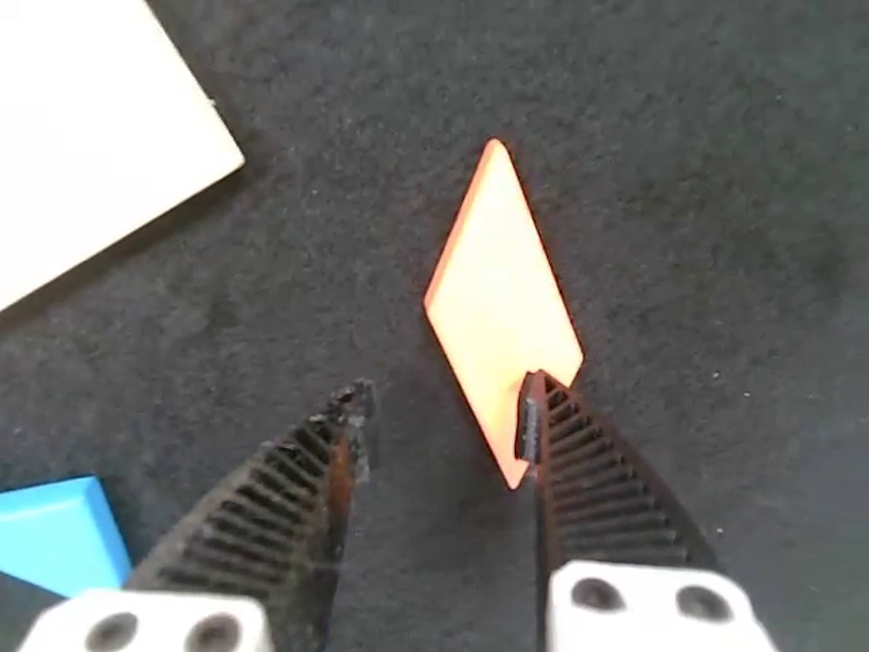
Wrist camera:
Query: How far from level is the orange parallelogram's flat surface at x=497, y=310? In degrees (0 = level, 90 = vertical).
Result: 3°
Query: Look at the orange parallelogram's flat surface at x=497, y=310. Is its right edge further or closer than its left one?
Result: further
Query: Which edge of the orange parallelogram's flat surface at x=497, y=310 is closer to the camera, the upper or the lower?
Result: the upper edge
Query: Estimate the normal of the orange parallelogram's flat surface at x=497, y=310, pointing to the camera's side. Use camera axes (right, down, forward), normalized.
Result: [0.24, 0.37, -0.90]
